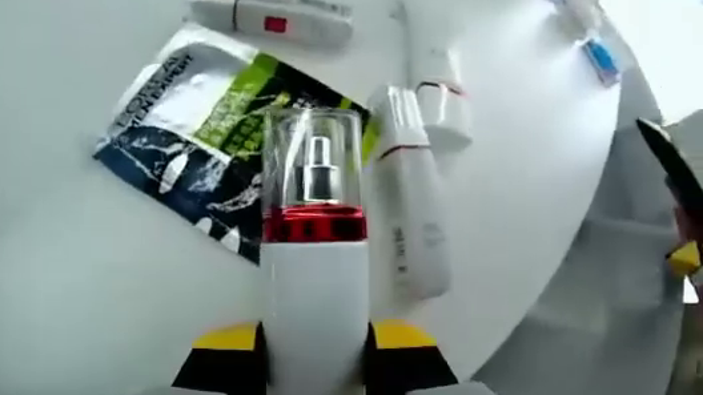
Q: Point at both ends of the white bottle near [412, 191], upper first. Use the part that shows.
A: [388, 86] and [426, 299]
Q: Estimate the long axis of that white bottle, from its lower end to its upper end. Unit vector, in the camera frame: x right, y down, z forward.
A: x=-0.13, y=-0.97, z=0.21
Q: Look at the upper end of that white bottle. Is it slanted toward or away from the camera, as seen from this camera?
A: away
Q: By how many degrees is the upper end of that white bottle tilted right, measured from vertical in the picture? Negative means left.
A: -10
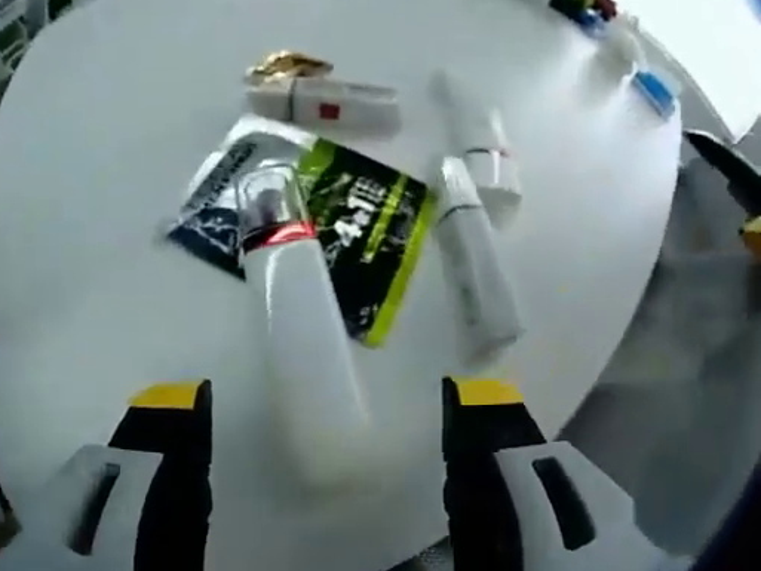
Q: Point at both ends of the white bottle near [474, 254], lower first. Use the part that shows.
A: [499, 352] and [439, 160]
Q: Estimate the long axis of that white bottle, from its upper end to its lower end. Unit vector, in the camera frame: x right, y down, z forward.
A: x=0.19, y=0.94, z=-0.28
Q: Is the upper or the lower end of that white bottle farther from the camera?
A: upper
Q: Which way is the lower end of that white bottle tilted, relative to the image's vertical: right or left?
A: right
